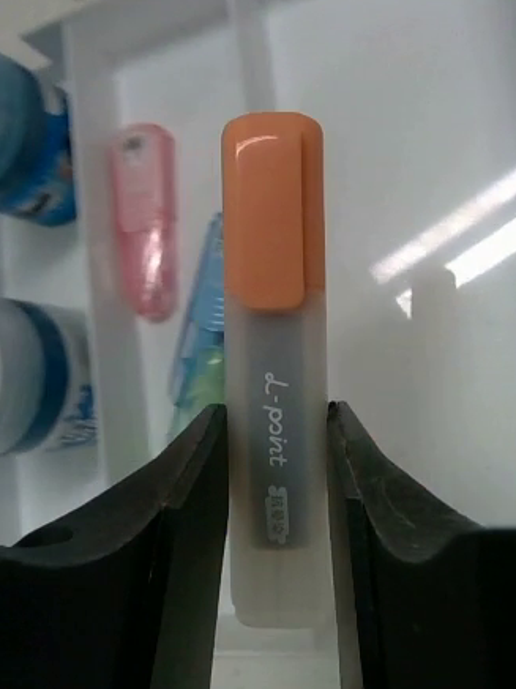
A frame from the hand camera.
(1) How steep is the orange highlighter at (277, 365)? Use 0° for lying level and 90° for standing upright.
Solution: 9 deg
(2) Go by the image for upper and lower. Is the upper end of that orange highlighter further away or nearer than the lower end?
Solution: nearer
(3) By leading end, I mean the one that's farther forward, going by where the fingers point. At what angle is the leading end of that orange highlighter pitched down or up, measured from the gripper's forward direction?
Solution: up by 44 deg
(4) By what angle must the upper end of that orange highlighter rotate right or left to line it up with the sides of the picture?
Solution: 0 deg
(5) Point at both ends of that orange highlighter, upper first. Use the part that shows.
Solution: (276, 112) and (278, 627)
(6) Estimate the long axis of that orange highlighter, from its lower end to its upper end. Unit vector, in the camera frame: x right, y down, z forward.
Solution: [-0.01, -1.00, -0.09]
